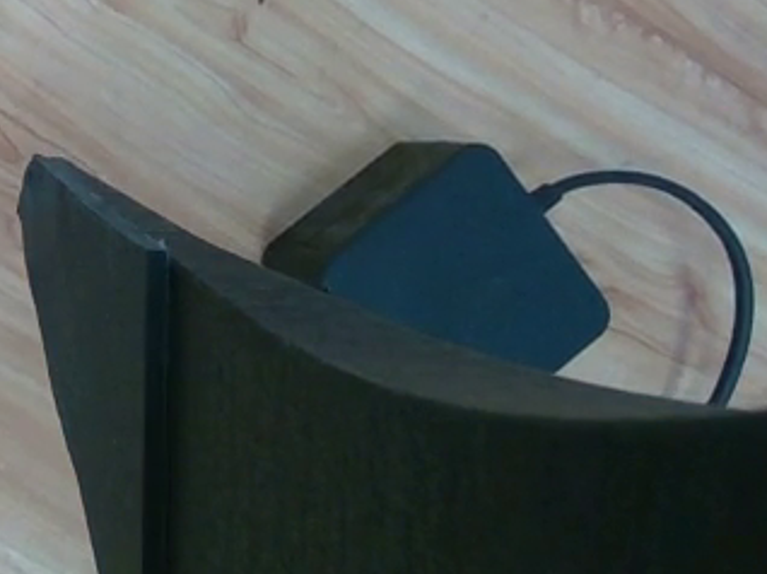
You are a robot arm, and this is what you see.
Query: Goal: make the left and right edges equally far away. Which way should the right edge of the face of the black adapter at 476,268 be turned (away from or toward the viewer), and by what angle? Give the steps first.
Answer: Normal (right, down, forward): (0.56, 0.12, -0.82)
Result: Turn it toward the viewer by 38°.
